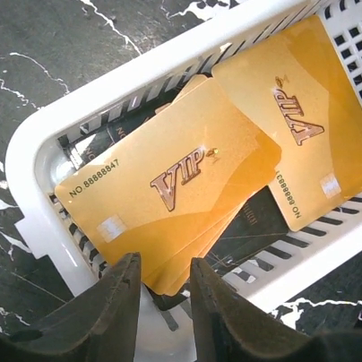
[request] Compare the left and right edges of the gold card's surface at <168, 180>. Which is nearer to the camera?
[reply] The left edge.
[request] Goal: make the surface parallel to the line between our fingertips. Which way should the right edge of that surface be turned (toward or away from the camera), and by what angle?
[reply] Turn it toward the camera by 12°.
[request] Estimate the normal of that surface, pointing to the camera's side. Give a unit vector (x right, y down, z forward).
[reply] x=0.24, y=-0.03, z=-0.97
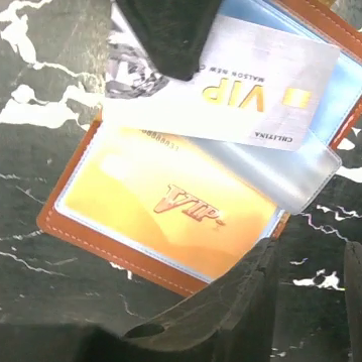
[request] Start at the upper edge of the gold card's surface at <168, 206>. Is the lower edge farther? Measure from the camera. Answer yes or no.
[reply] Yes.
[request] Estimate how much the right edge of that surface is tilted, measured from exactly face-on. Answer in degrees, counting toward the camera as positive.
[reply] 0
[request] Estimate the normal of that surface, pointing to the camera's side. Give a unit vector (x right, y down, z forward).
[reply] x=0.03, y=0.13, z=-0.99
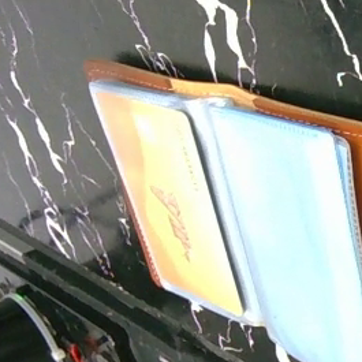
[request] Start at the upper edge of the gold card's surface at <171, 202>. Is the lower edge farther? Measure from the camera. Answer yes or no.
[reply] Yes.
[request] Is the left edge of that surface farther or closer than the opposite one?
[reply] Farther.
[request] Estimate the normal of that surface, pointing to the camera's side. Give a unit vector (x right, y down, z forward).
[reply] x=-0.82, y=0.38, z=-0.43
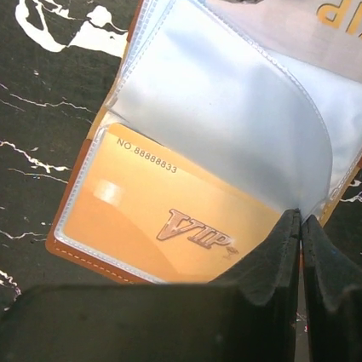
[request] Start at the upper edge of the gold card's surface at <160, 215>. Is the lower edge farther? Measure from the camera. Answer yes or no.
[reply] Yes.
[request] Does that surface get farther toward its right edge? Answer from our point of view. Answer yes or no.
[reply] No.
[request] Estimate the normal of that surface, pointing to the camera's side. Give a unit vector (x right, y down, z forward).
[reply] x=-0.29, y=0.33, z=-0.90
